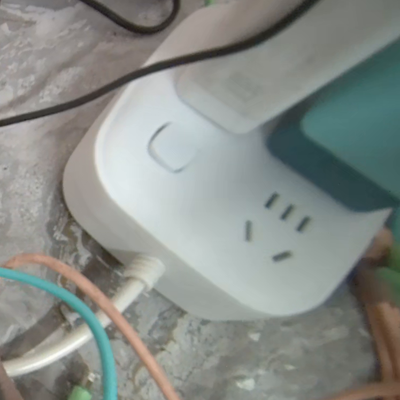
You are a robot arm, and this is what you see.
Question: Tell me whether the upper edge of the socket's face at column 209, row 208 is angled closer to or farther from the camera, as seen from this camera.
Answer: Farther

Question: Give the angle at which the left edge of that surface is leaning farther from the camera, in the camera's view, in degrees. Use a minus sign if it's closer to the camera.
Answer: -40

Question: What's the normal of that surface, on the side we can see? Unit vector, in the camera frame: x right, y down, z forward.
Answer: [0.60, -0.28, -0.75]

